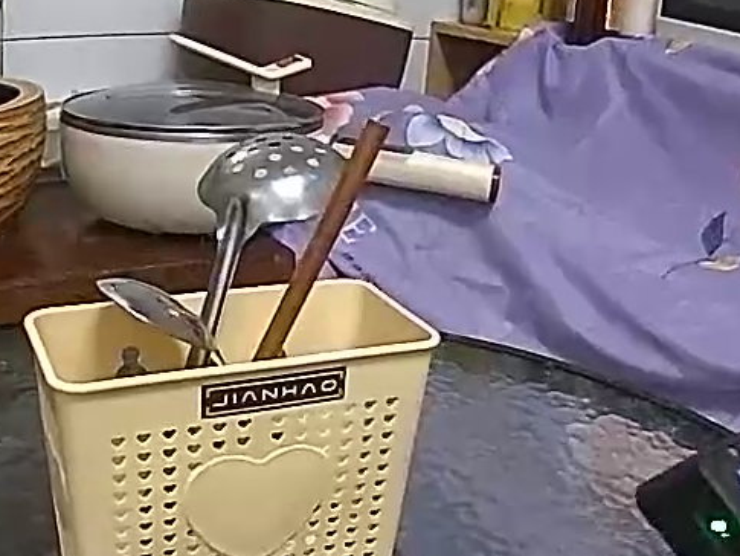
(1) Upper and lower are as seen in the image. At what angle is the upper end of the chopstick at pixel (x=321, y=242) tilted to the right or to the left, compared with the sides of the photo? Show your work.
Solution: Ends: upper (x=381, y=121); lower (x=262, y=363)
Result: to the right by 26 degrees
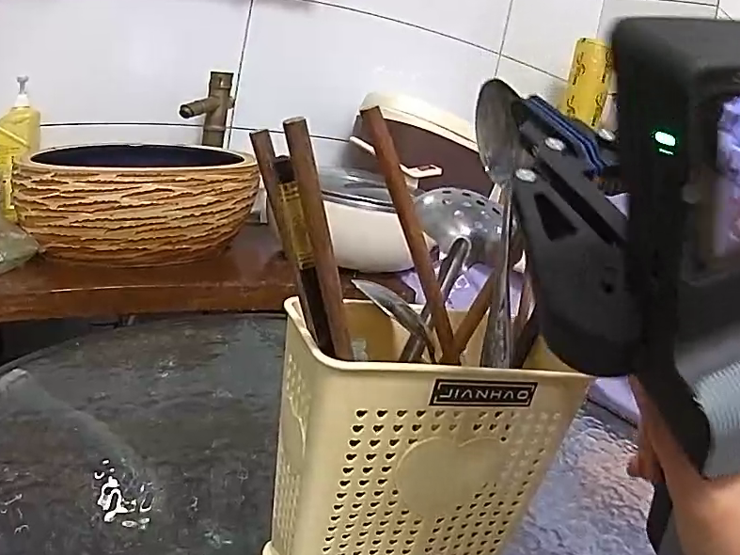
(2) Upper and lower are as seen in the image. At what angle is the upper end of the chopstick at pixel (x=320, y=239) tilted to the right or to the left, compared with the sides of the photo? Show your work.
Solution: Ends: upper (x=292, y=119); lower (x=346, y=360)
Result: to the left by 13 degrees
